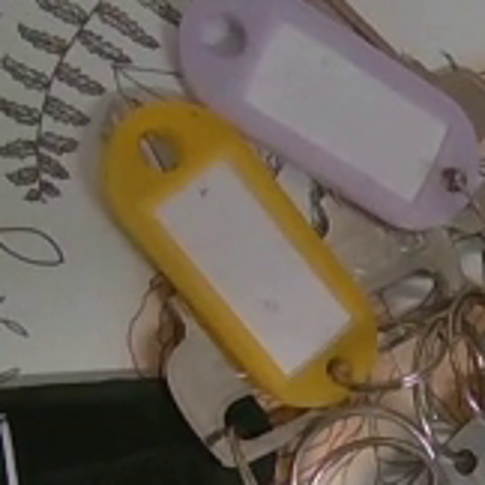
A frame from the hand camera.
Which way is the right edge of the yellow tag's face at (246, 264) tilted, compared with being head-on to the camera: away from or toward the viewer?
Away from the viewer
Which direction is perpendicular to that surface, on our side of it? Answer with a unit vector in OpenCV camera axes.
(0.27, -0.23, -0.94)
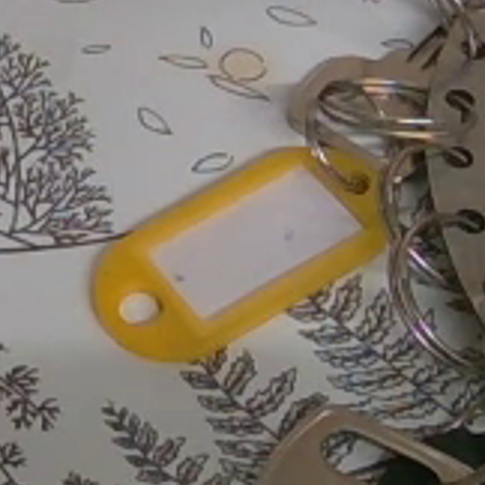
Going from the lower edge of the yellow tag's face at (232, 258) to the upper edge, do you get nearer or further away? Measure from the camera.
Further away
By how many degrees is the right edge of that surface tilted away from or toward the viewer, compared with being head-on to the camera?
Away from the viewer by 9°
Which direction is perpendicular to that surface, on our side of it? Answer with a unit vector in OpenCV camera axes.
(0.13, -0.54, -0.83)
